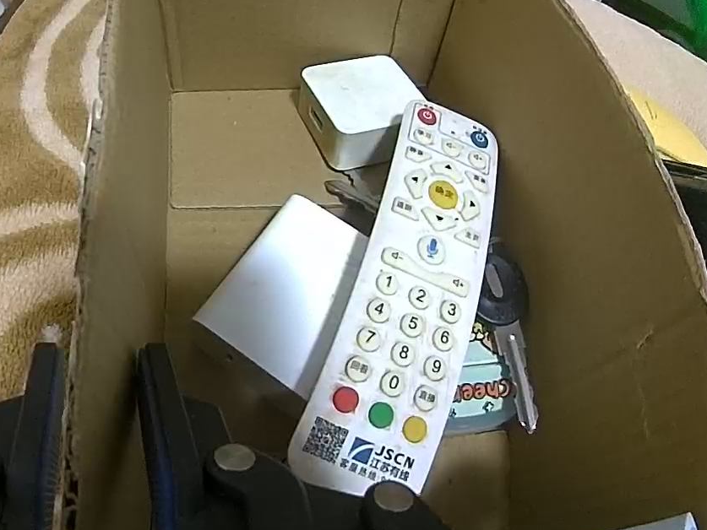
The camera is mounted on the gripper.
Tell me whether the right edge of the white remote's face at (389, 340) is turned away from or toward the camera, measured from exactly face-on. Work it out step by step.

Normal (right, down, forward): x=0.19, y=-0.47, z=-0.86
Result: Away from the camera

